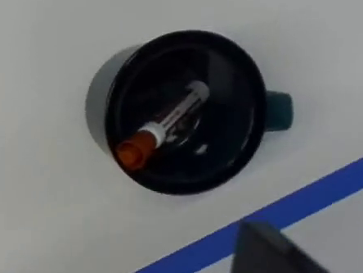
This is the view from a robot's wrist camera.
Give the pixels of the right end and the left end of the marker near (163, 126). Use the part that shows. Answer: (207, 85) and (121, 164)
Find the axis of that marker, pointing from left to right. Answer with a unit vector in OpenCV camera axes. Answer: x=0.42, y=-0.44, z=0.79
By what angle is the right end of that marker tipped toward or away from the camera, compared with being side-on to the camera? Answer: 53° away
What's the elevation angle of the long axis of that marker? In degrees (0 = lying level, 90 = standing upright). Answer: 41°
